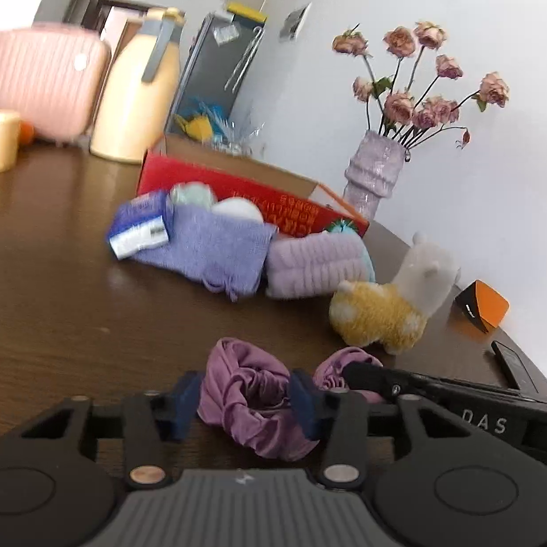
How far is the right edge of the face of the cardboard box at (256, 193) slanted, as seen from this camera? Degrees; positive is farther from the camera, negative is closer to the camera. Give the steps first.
Normal (right, down, forward): [0.21, 0.54, -0.82]
Result: 10
